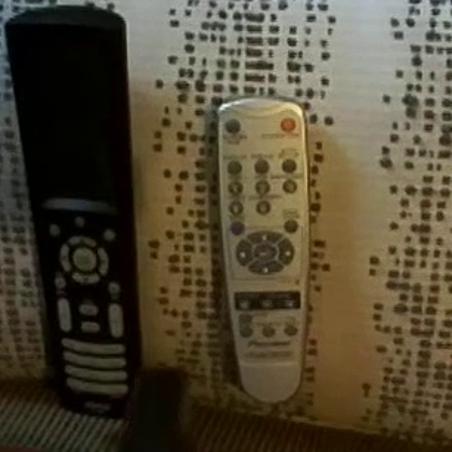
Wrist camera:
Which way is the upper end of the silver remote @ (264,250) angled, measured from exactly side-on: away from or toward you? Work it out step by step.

Ends: upper (262,98); lower (267,401)
Axis, lower to upper (right, down, forward): [-0.02, -0.96, -0.27]
Result: toward me

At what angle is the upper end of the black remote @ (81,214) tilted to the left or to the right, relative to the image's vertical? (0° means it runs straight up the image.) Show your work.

Ends: upper (63,7); lower (98,417)
Result: 5 deg to the left

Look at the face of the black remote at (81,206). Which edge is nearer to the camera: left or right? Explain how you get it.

Normal (right, down, forward): [-0.25, 0.37, -0.89]
Result: the right edge

